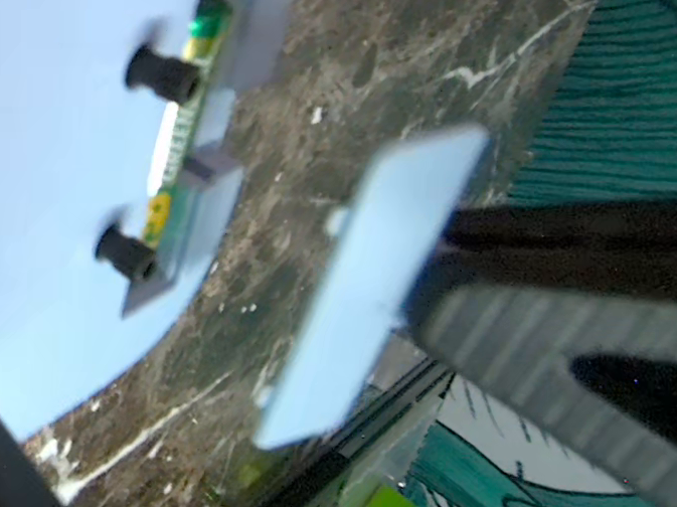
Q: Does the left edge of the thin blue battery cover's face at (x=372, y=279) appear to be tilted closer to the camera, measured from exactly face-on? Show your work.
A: Normal (right, down, forward): x=0.68, y=0.61, z=-0.40
Result: yes
